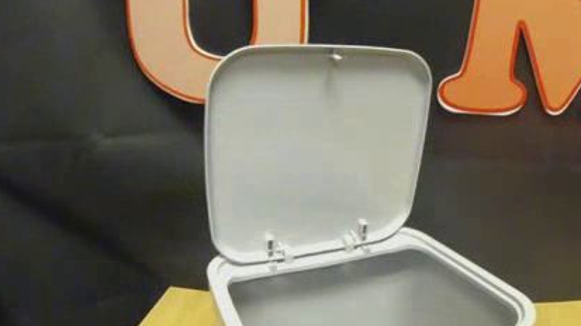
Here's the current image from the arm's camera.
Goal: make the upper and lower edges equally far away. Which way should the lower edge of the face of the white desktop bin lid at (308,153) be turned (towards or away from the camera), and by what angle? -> turn it towards the camera by 23°
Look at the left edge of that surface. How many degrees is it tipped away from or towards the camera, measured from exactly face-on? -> towards by 23°
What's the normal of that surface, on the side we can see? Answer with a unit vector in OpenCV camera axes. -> (0.33, 0.38, -0.87)
